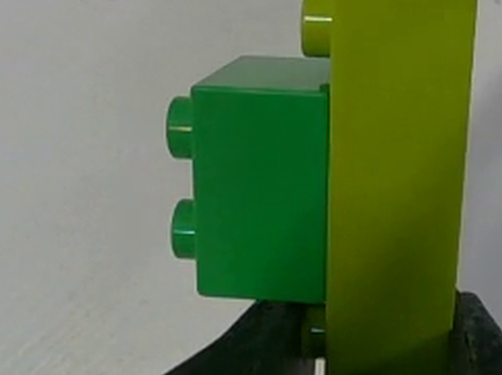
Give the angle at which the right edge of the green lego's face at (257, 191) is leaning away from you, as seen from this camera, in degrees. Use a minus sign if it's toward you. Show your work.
Normal (right, down, forward): (-0.24, 0.22, -0.95)
Result: -14
